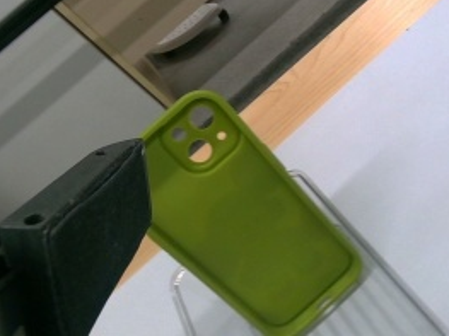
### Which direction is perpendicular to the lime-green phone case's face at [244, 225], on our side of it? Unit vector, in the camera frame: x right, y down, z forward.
(0.09, 0.32, -0.94)

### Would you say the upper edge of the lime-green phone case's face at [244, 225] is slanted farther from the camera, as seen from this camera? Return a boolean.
False

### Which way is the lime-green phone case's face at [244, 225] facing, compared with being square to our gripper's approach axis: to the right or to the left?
Right

